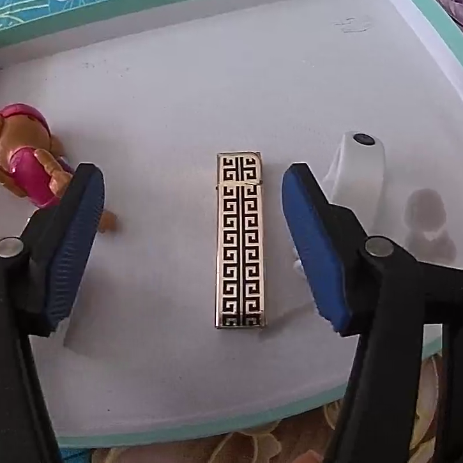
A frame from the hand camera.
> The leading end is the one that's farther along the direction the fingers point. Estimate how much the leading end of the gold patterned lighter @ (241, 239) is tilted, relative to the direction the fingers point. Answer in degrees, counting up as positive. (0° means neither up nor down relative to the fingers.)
37
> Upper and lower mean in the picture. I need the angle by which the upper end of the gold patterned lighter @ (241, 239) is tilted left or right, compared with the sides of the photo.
0 degrees.
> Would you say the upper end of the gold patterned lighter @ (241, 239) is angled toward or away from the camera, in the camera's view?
Away from the camera.
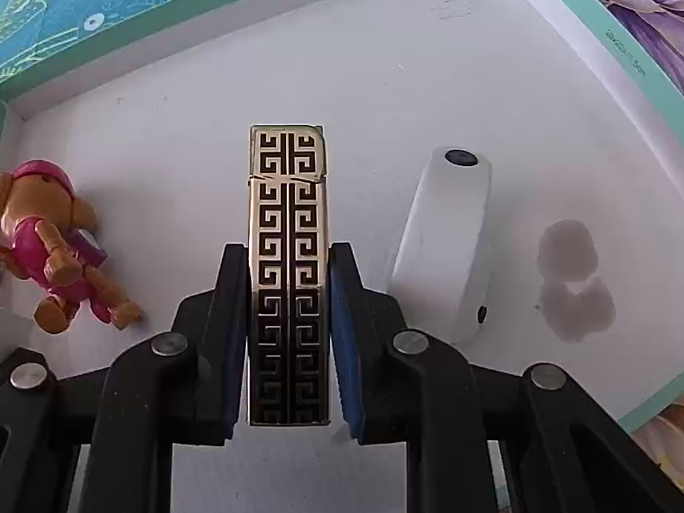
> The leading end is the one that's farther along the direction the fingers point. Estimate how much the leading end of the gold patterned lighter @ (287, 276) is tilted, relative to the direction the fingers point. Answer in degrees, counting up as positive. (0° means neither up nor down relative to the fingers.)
52
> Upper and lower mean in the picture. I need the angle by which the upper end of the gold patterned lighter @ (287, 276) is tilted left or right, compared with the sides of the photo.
1 degree left.
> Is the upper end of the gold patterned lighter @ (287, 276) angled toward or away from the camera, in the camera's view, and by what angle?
7 degrees away from the camera.
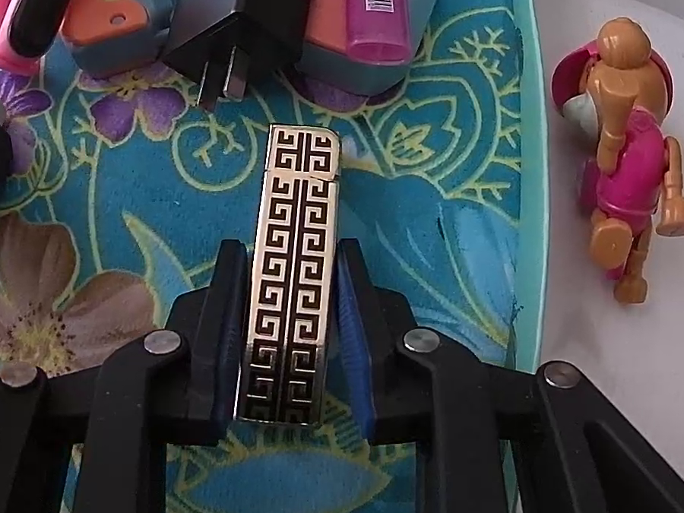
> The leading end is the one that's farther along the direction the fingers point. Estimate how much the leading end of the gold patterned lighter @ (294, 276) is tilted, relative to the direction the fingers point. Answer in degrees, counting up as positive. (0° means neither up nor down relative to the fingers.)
47
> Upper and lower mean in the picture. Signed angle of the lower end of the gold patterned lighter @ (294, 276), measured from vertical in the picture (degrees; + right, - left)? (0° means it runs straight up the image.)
-6
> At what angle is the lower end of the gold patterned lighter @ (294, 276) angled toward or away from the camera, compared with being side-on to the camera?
13 degrees toward the camera.
